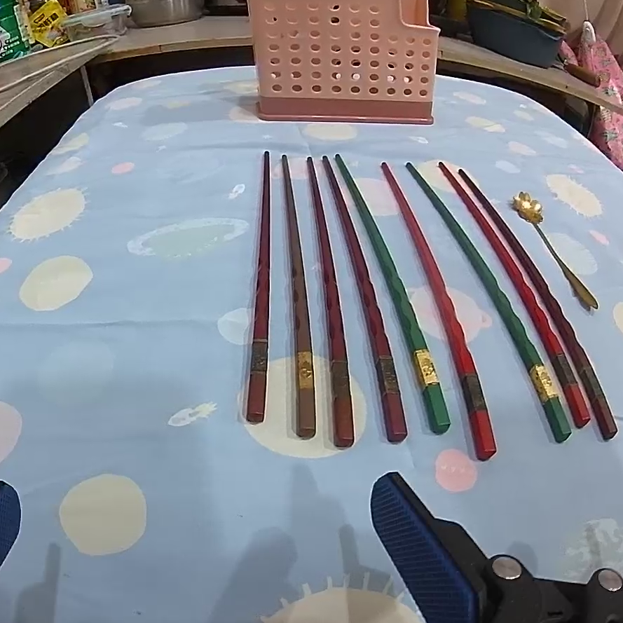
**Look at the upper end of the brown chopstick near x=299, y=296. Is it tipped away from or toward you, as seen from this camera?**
Away.

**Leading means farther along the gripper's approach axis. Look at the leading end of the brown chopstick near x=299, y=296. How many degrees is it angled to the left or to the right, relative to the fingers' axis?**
8 degrees right.

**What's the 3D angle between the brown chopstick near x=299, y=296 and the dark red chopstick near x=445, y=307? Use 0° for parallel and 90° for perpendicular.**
0 degrees.

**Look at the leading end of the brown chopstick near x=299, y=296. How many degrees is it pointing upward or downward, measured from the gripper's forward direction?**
36 degrees up.

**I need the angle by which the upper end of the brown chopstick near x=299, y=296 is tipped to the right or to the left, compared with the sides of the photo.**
5 degrees left.

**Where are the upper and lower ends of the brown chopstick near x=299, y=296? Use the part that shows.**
x=283, y=155 and x=306, y=438

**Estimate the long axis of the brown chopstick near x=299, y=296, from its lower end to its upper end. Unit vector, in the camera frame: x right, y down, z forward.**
[-0.07, -0.71, 0.70]

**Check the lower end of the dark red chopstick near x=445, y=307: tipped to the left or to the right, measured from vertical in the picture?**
Right.

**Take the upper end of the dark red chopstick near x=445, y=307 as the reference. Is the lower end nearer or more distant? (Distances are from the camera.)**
Nearer.

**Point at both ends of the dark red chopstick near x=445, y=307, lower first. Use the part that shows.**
x=488, y=459 and x=382, y=163

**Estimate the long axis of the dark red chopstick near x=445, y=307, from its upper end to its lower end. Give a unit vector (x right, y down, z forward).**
[0.06, 0.72, -0.70]

